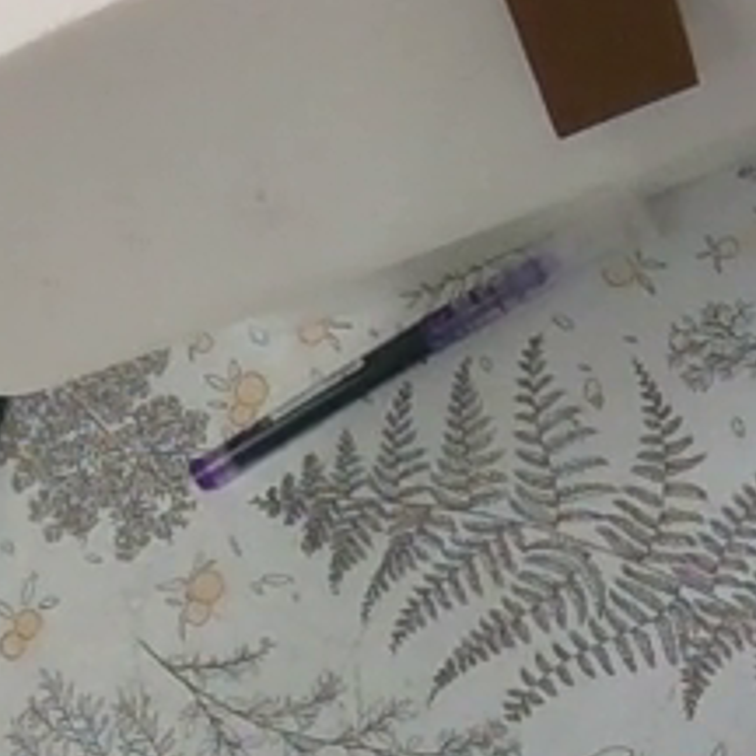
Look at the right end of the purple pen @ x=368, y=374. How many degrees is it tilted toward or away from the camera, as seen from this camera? 7° toward
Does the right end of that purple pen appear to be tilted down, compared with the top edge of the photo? no
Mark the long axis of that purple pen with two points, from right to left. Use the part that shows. x=550, y=263 and x=195, y=480
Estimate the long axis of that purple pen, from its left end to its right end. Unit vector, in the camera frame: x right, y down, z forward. [0.86, -0.50, -0.11]
